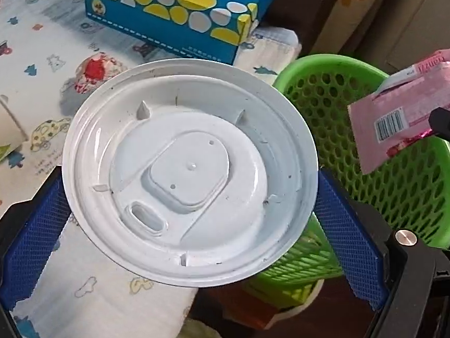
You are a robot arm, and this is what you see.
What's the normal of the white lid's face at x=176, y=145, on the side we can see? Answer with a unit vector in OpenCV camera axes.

[0.16, -0.32, -0.94]

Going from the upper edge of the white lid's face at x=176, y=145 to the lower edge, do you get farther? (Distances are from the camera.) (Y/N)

N

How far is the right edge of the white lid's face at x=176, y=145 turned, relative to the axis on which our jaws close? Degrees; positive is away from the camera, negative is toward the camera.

3

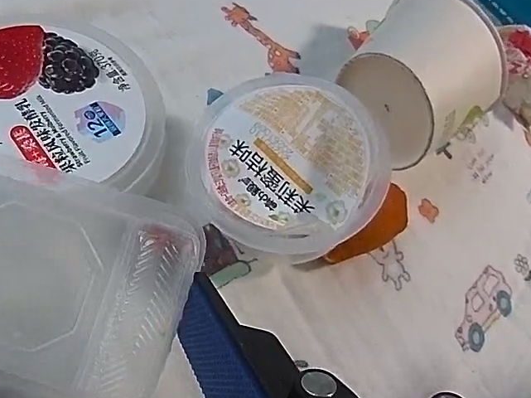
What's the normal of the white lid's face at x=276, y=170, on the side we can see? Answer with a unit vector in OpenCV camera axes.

[0.24, -0.37, -0.90]

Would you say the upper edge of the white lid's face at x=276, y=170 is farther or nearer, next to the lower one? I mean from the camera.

farther

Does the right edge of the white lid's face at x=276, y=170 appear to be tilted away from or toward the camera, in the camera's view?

away from the camera

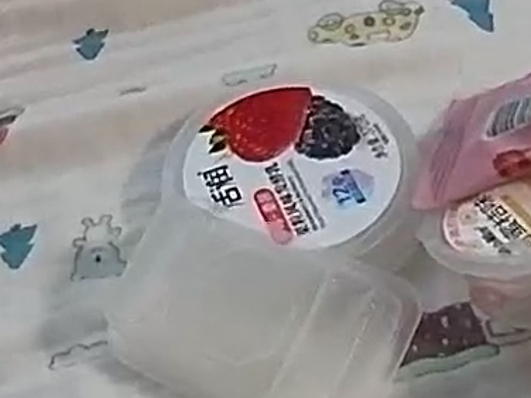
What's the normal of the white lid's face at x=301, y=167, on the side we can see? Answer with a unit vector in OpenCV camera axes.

[-0.09, -0.61, -0.78]

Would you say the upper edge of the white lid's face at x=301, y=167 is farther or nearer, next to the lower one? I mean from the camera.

farther

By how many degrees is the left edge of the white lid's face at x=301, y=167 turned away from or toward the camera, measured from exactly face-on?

away from the camera by 4 degrees

